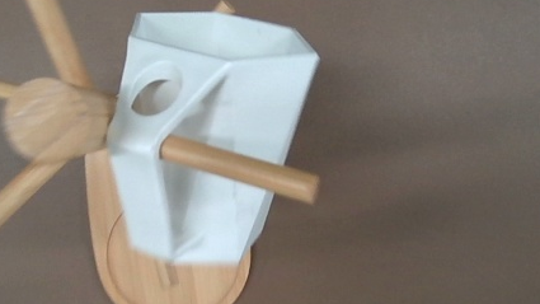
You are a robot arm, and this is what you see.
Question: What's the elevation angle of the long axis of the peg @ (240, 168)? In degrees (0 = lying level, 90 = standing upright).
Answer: 18°.

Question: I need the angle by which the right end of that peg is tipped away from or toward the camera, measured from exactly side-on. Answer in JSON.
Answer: {"direction": "toward", "degrees": 14}

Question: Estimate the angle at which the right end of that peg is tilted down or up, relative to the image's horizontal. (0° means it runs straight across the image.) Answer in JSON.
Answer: {"direction": "down", "degrees": 16}

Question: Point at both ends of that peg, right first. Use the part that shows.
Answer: (318, 191) and (160, 146)

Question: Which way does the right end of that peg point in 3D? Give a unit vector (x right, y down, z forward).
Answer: x=0.95, y=0.26, z=-0.19

